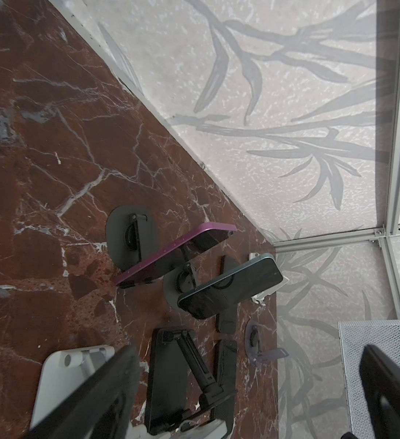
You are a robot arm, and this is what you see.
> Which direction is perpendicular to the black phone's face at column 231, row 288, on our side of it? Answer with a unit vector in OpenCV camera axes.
[0.10, 0.65, -0.75]
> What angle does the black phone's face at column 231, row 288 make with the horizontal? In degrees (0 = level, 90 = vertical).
67°
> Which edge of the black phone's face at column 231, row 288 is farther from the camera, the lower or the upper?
the lower edge
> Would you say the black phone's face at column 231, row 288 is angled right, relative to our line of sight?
yes
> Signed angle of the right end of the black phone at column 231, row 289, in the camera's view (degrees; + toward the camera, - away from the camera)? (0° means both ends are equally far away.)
18
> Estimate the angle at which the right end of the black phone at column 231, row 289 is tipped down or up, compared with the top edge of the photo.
up by 28°
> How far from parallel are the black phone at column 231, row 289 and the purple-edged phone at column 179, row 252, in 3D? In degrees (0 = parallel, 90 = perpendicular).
7°
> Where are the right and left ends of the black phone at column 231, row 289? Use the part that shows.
column 277, row 264 and column 181, row 315
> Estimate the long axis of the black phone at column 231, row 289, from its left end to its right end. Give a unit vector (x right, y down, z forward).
[0.84, -0.46, -0.29]
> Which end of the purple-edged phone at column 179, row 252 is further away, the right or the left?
the left end
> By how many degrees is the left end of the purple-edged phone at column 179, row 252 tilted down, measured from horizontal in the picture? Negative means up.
29
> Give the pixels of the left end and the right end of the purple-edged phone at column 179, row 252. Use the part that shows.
column 116, row 287 and column 233, row 222
